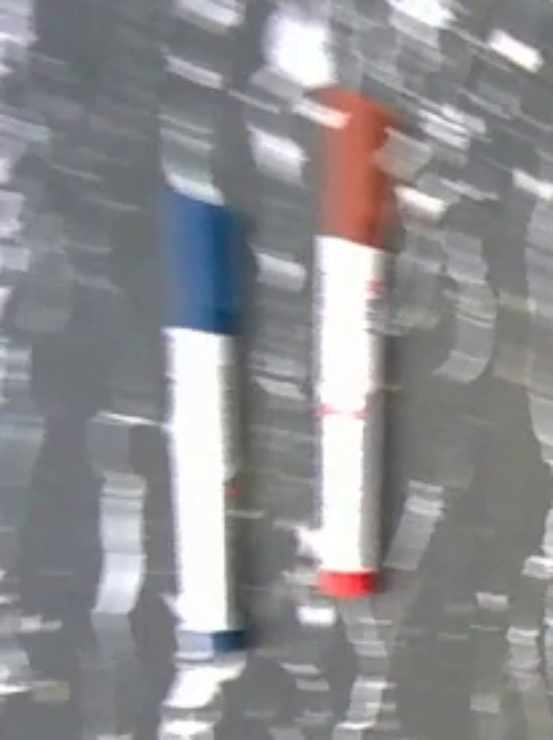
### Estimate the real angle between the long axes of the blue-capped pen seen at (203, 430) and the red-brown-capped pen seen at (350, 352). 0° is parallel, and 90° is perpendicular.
2°

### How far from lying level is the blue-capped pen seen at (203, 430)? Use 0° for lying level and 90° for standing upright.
2°

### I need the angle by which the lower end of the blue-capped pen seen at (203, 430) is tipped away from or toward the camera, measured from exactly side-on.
away from the camera by 3°

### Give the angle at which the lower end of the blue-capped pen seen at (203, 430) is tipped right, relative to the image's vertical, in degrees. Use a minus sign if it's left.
0

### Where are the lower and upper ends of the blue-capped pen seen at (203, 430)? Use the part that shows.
(205, 656) and (203, 193)

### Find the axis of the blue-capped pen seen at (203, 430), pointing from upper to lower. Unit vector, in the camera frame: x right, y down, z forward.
(-0.05, 1.00, 0.00)

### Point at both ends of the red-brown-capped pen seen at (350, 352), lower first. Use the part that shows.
(345, 594) and (357, 92)

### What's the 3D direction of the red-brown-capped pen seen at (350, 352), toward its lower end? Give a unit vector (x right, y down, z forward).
(-0.05, 1.00, -0.04)

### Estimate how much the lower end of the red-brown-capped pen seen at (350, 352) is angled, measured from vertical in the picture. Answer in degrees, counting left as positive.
1

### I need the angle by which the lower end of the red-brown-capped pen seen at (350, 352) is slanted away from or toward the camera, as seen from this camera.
toward the camera by 4°

